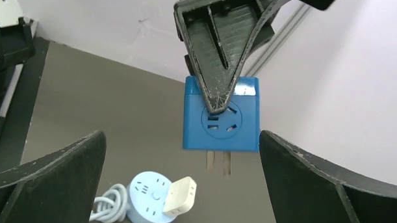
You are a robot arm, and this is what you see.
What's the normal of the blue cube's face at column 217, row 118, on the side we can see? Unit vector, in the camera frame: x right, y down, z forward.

(0.05, -0.12, -0.99)

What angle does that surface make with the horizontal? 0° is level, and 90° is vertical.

52°

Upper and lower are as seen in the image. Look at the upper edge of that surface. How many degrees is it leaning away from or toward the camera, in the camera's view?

6° away

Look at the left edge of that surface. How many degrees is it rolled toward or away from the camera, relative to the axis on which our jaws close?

0°

